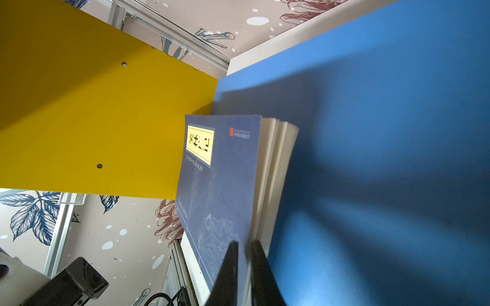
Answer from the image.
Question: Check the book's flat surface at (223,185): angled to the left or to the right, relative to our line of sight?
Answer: To the left.

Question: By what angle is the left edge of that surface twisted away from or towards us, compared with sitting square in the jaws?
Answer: Away from us by 60 degrees.

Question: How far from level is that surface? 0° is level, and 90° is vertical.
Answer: 6 degrees.

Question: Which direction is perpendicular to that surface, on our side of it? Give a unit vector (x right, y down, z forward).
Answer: (-0.86, -0.08, -0.50)

